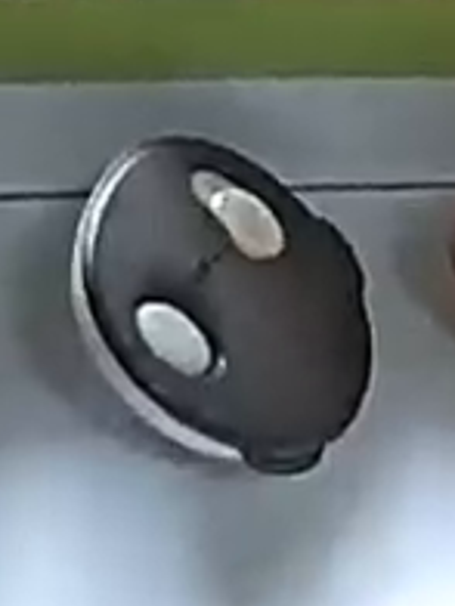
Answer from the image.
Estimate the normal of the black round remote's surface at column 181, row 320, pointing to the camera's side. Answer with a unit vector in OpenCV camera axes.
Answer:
[0.52, -0.52, -0.68]
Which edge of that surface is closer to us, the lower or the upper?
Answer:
The lower edge
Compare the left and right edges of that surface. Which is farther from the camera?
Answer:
The right edge
